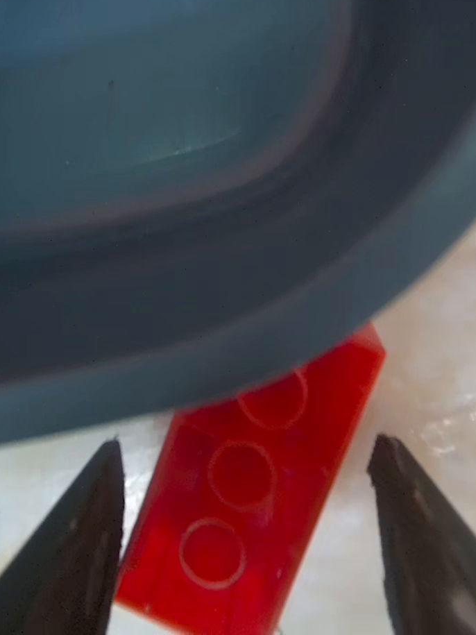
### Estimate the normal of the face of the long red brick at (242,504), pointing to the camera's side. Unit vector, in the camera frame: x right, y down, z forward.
[-0.12, 0.25, -0.96]

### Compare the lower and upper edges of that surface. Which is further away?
Lower

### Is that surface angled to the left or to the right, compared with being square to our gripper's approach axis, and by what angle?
7 deg left

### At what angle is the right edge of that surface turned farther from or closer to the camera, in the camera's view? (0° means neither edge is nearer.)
7 deg closer

